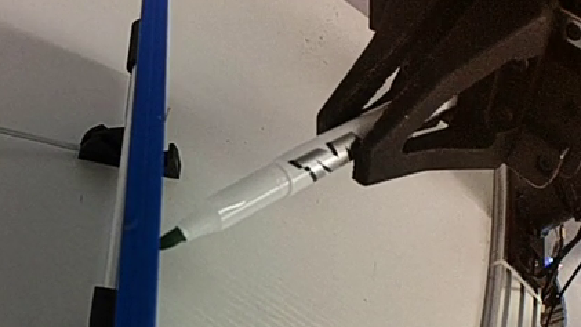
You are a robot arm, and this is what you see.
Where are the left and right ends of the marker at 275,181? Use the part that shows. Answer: 160,247 and 389,116
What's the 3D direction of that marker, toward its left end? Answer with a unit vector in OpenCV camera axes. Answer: [-0.72, 0.40, -0.57]
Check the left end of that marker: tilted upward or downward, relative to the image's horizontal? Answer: downward
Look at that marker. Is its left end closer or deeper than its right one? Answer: closer
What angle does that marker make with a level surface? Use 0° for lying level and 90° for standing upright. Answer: 10 deg
